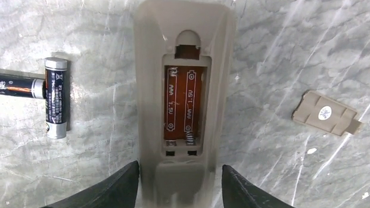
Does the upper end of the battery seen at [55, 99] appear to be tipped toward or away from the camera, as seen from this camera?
toward
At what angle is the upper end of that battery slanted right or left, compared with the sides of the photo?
left by 1°
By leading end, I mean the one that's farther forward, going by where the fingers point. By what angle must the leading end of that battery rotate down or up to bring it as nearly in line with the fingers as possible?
turn it down by 65°
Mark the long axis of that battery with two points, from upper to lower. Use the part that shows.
[54, 57] and [56, 139]
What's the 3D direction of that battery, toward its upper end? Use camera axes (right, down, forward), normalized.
(0.21, -0.94, -0.28)
